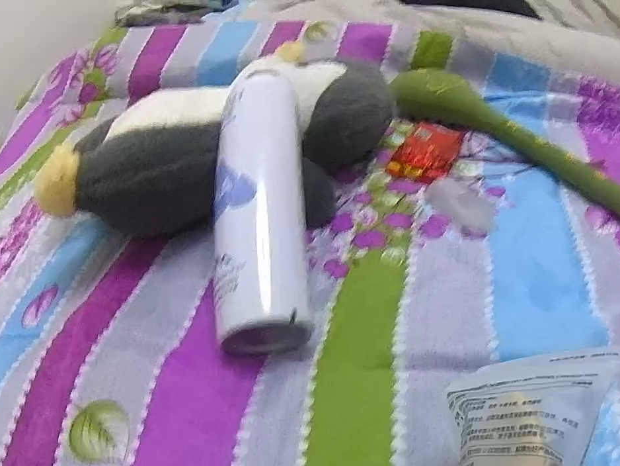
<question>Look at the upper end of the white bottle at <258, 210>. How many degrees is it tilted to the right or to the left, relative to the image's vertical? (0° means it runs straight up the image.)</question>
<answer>0°.</answer>
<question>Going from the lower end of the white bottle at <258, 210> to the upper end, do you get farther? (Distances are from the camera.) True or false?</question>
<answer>True.</answer>
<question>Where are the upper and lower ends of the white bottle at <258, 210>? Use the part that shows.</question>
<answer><264, 69> and <266, 352></answer>
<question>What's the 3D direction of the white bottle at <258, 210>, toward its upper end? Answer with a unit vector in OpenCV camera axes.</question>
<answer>[-0.09, -0.84, 0.54]</answer>
